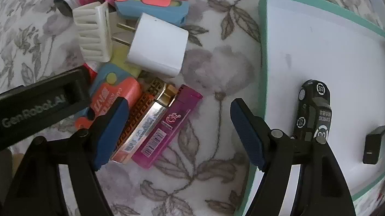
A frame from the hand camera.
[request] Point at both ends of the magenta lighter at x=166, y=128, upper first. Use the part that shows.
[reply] x=192, y=88 and x=139, y=166
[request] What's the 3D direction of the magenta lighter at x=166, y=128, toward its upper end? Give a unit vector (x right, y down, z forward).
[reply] x=0.53, y=-0.85, z=0.02
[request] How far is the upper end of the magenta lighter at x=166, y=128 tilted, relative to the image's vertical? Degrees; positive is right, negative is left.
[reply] 34
